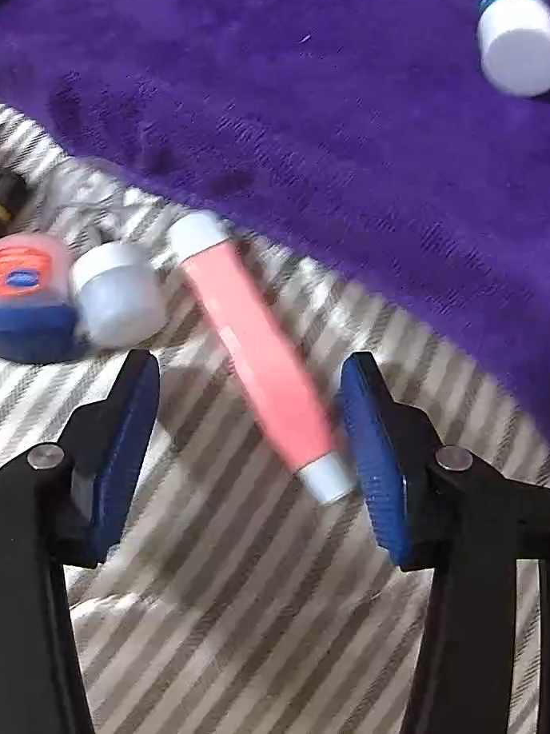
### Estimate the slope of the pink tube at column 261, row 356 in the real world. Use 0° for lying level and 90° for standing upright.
4 degrees.

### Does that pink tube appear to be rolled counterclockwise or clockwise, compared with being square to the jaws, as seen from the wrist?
Counterclockwise.

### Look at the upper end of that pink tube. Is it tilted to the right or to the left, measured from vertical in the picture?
To the left.

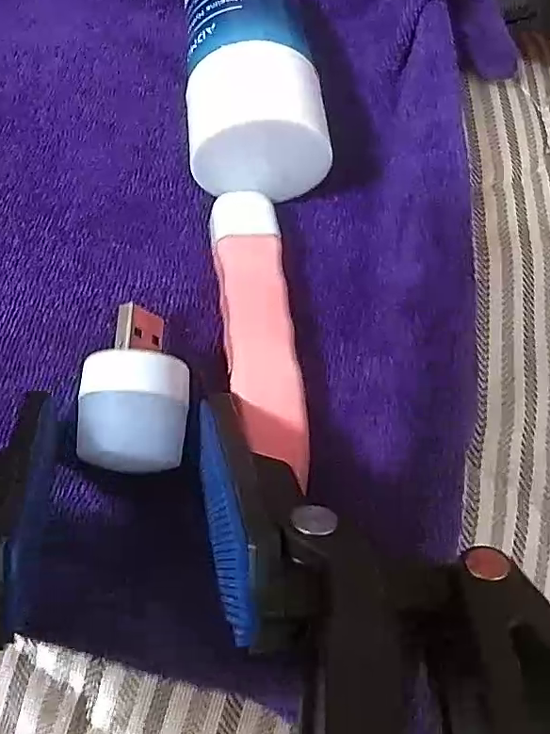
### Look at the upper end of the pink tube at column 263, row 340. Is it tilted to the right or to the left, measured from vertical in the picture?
To the left.

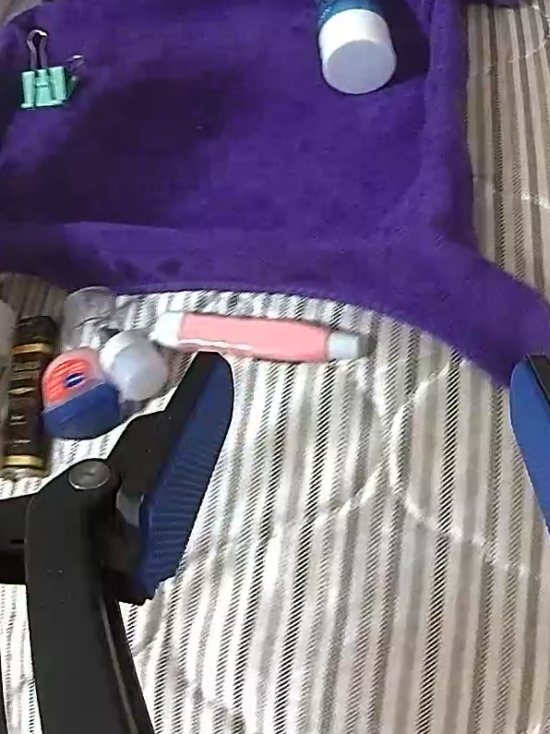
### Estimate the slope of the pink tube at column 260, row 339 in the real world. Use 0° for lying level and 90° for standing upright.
2 degrees.

